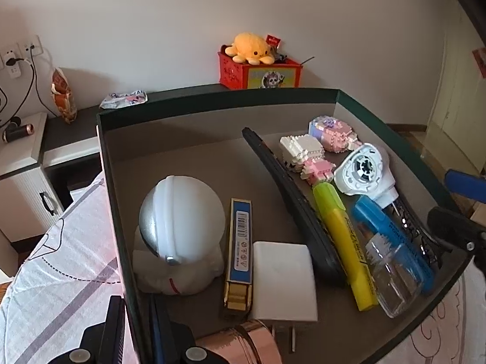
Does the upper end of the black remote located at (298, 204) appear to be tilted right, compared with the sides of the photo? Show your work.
Ends: upper (246, 126); lower (338, 288)
Result: no
